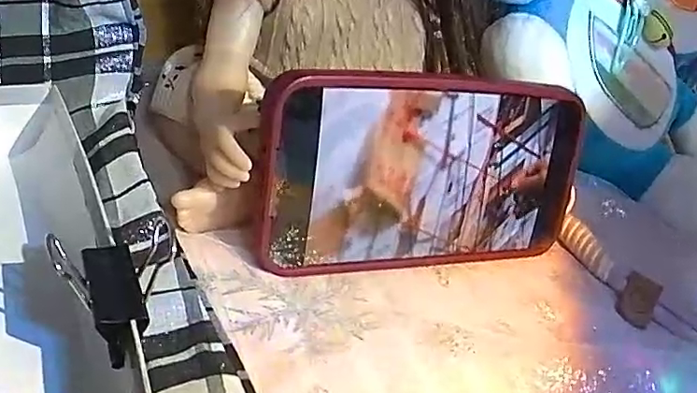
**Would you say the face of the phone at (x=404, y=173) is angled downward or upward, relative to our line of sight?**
down

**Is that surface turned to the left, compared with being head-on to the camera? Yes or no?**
no

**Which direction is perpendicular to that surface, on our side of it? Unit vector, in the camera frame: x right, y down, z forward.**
x=0.46, y=0.41, z=-0.79

